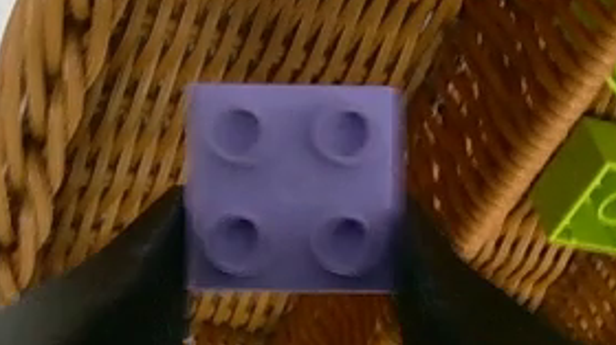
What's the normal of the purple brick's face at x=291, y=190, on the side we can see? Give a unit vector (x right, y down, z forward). x=-0.02, y=-0.01, z=-1.00
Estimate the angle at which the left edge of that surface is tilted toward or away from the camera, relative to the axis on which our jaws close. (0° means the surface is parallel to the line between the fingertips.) 0 degrees.
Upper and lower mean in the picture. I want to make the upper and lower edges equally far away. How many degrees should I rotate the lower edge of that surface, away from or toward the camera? Turn it toward the camera by 1 degree.
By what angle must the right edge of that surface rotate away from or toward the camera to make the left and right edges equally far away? Turn it away from the camera by 2 degrees.
